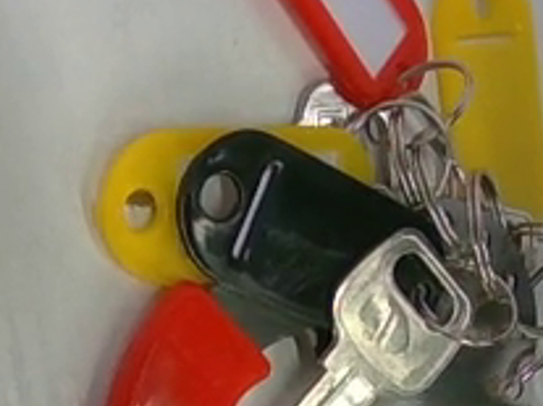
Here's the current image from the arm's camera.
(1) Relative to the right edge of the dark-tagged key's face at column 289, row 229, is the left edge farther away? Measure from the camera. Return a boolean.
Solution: False
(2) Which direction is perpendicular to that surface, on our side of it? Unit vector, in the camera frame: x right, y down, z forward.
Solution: (0.47, -0.01, -0.88)
